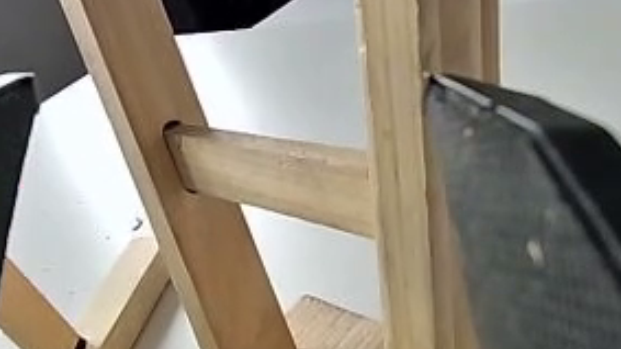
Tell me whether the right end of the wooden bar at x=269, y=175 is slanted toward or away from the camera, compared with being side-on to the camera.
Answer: toward
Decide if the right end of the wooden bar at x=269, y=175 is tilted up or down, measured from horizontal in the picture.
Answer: down
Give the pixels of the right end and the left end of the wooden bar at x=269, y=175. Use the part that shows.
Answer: x=381, y=201 and x=160, y=150
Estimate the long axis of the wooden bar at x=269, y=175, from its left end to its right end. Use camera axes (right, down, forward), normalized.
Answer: (0.72, 0.15, -0.68)
